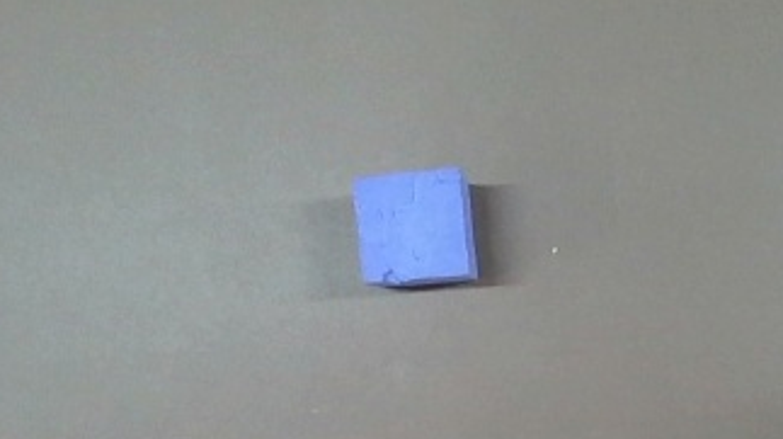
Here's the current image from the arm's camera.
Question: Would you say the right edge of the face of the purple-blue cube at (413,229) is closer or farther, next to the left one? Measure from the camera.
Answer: closer

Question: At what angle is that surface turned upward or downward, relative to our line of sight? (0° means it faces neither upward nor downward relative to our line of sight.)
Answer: up by 3 degrees

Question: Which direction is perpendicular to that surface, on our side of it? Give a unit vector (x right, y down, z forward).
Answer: [-0.18, -0.06, -0.98]

